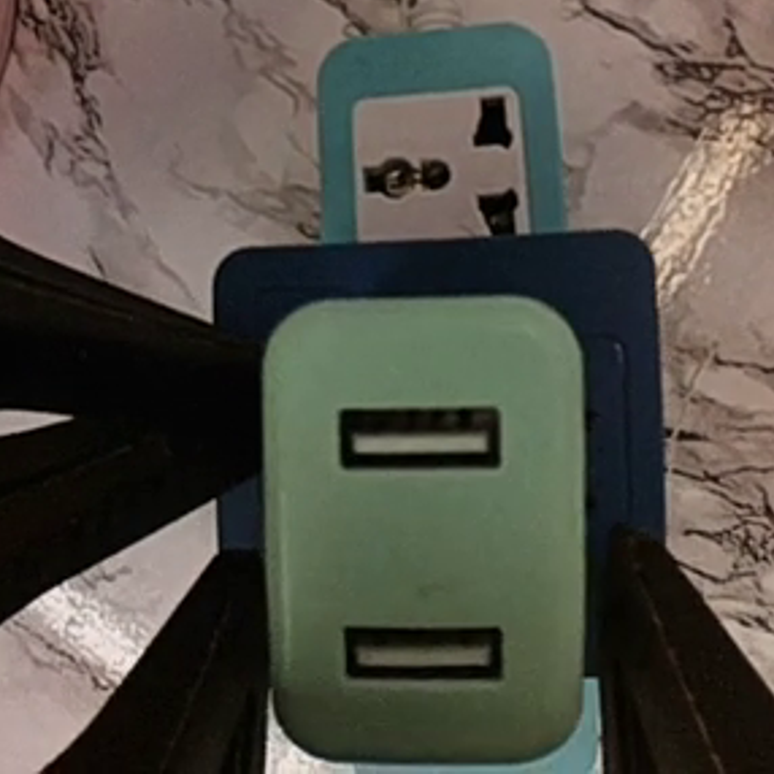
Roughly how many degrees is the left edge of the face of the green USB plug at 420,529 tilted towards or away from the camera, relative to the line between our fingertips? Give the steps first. Normal (right, down, forward): x=-0.10, y=0.03, z=-0.99
Line between the fingertips: x=1.00, y=-0.01, z=-0.03
Result: away by 4°
